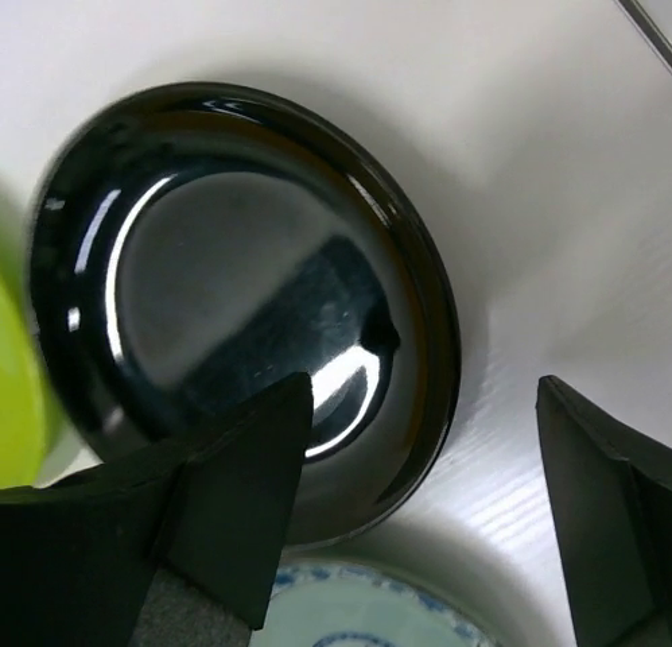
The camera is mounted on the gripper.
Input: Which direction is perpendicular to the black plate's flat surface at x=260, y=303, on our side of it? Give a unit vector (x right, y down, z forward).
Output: (-0.42, 0.27, -0.87)
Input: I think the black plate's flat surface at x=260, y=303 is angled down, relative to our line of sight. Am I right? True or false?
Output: true
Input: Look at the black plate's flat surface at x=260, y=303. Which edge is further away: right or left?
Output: left
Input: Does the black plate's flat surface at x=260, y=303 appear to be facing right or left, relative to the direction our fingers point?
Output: left
